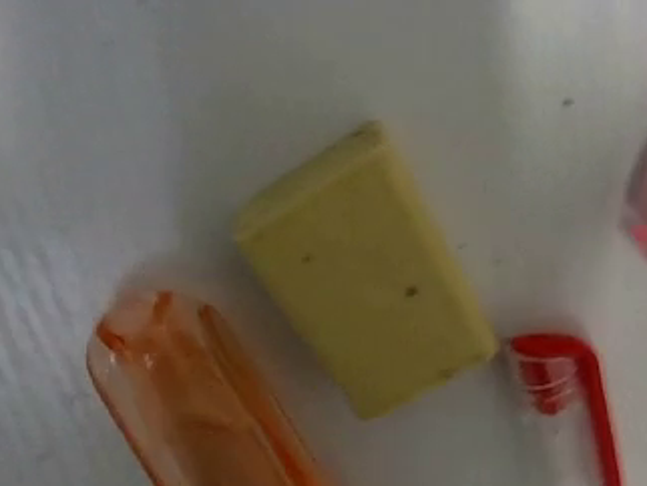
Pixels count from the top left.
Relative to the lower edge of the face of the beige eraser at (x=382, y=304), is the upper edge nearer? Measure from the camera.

yes

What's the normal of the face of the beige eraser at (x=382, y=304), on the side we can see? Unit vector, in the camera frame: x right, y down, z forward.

[0.06, 0.30, -0.95]

